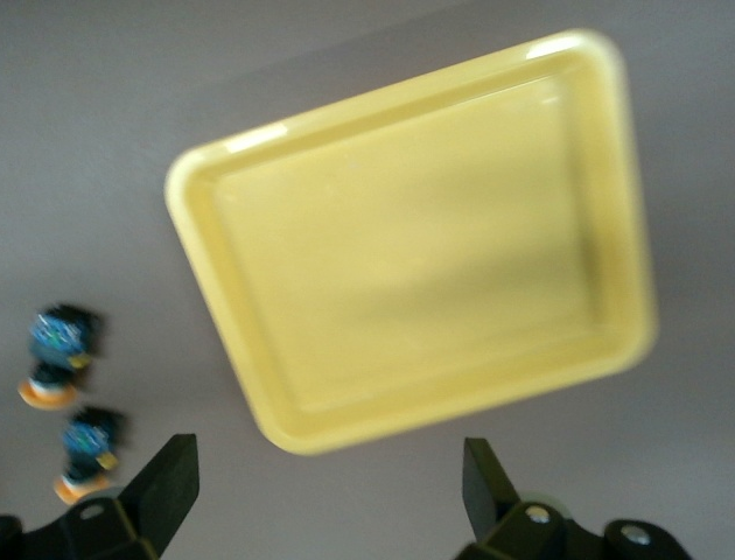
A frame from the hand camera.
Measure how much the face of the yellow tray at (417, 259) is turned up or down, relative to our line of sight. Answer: Down by 13 degrees
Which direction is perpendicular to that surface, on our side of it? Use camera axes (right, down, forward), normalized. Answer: [0.02, 0.27, -0.96]
